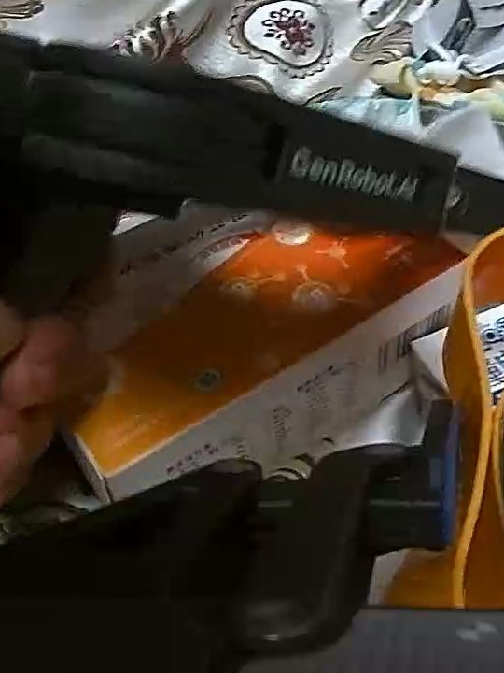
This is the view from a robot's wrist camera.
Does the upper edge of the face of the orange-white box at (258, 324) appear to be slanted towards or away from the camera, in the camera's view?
Away
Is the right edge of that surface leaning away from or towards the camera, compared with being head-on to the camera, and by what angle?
0°
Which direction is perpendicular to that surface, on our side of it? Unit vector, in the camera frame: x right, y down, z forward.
x=-0.01, y=-0.71, z=-0.71
